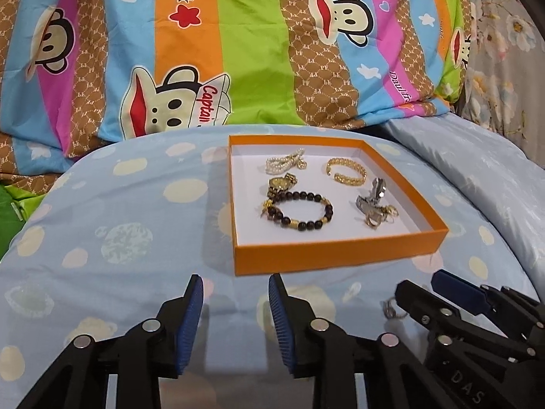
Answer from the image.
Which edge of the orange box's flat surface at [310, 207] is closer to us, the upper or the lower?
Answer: lower
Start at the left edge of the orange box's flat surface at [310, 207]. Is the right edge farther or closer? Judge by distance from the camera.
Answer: farther
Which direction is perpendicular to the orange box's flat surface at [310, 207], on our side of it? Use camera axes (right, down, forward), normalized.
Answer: [0.08, -0.79, -0.61]
